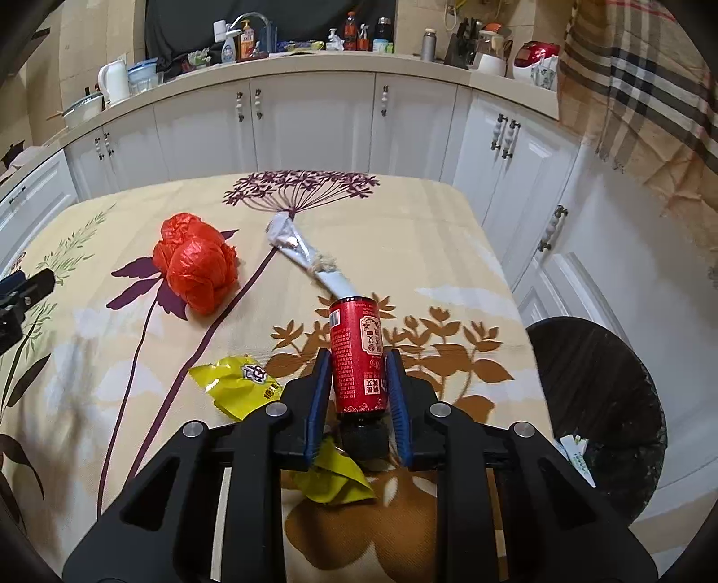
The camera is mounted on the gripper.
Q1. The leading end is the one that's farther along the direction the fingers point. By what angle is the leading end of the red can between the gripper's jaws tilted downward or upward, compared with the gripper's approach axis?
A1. 53° upward

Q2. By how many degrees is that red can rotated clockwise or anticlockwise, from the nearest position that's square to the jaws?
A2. 4° anticlockwise

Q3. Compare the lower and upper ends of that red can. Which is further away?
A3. The upper end

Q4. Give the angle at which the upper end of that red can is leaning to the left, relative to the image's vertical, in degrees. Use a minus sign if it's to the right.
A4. 3

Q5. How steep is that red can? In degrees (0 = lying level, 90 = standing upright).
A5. 21°

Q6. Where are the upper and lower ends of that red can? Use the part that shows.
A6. (354, 296) and (360, 412)

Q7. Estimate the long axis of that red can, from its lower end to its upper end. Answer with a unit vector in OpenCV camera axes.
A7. [-0.05, -0.93, 0.37]

